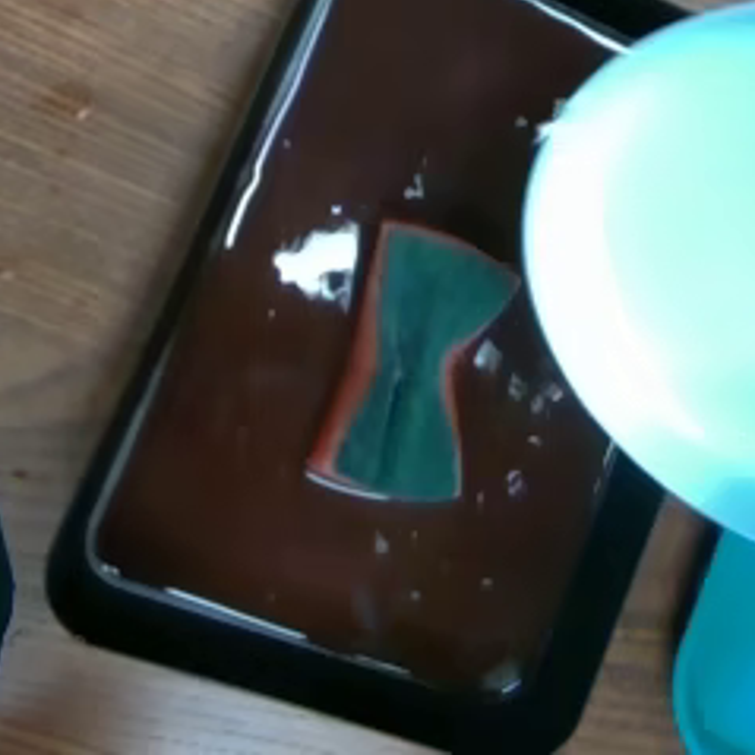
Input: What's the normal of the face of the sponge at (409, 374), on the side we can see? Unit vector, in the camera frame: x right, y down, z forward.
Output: x=0.10, y=0.15, z=-0.98
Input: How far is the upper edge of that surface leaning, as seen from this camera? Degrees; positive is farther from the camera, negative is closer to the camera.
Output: -9
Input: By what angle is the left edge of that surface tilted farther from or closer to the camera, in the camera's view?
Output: Closer by 8 degrees.
